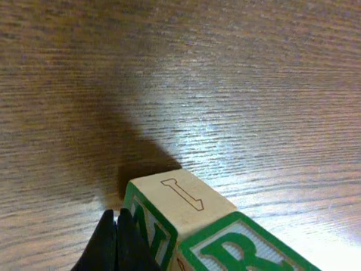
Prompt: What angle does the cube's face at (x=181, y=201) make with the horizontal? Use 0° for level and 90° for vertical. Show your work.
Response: Normal (right, down, forward): (0.19, -0.91, -0.36)
Up: (0.51, 0.41, -0.75)
Result: 90°.

